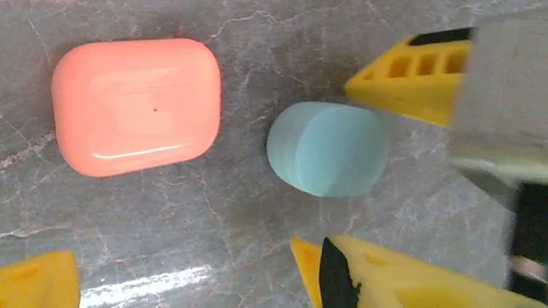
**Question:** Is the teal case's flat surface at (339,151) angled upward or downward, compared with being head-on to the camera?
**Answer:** downward

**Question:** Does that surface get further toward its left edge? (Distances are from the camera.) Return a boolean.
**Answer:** false

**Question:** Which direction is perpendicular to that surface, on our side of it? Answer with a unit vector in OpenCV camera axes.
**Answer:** x=0.58, y=0.26, z=-0.77

